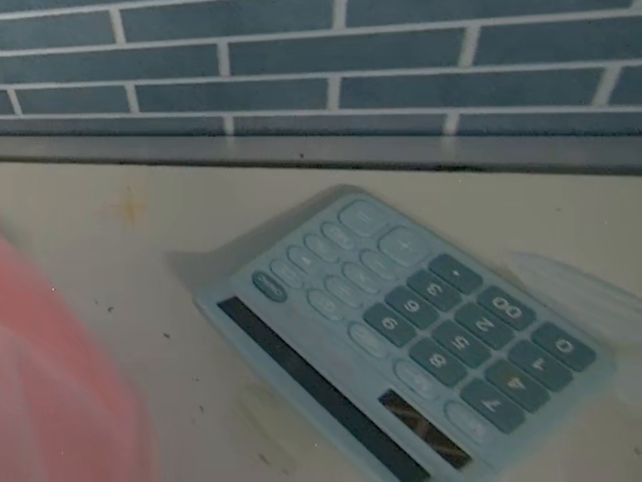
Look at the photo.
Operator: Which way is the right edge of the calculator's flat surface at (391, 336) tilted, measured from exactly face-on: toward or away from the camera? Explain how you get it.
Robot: Normal (right, down, forward): x=0.17, y=-0.55, z=-0.82
Result: Away from the camera.
